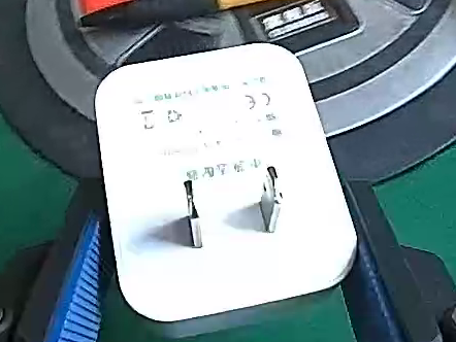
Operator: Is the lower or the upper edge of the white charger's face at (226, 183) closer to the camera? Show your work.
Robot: Normal (right, down, forward): [0.00, -0.44, -0.90]
Result: the lower edge
